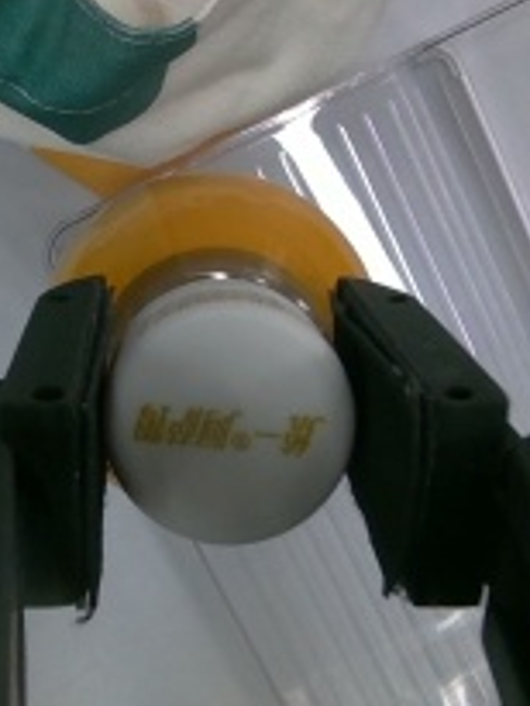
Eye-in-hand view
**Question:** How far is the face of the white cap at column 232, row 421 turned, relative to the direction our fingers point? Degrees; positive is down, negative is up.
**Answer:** -7

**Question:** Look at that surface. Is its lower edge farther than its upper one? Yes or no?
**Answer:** Yes.

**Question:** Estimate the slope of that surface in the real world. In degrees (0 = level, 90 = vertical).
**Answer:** 3 deg.

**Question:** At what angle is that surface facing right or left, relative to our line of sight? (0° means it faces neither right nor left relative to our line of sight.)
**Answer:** 5 deg right.

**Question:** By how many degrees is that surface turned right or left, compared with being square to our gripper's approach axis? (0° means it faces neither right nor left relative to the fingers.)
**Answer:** 1 deg left.

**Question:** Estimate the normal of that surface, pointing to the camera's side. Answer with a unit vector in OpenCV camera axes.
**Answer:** [0.13, 0.26, -0.96]

